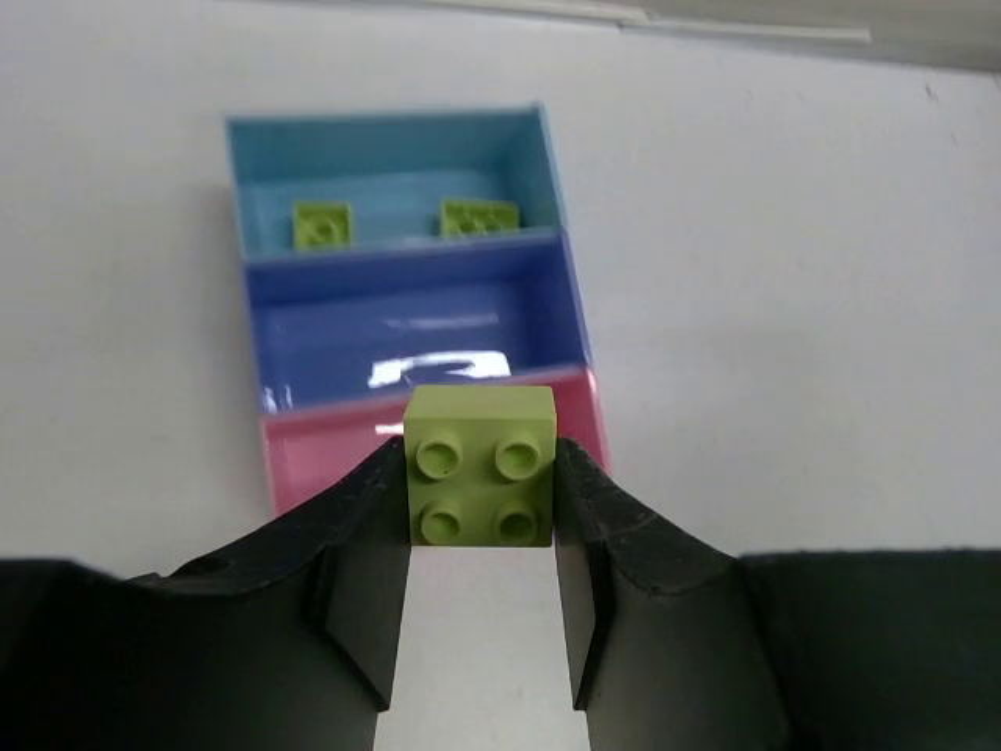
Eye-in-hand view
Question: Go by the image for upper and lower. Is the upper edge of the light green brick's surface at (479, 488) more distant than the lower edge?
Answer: Nope.

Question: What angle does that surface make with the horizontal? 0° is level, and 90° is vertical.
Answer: 28 degrees.

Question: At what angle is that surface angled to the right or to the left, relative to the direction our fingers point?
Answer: Right by 1 degree.

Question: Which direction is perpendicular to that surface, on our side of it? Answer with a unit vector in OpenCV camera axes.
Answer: x=0.01, y=0.28, z=-0.96

